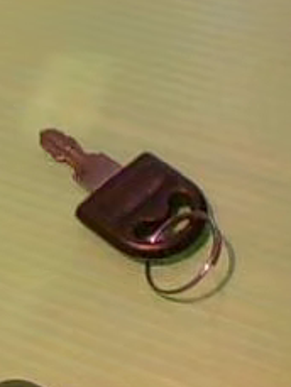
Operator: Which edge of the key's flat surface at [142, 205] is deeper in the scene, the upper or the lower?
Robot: The upper edge
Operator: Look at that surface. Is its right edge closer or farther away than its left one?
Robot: Closer
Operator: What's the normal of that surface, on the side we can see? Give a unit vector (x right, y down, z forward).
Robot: [-0.13, -0.59, -0.80]
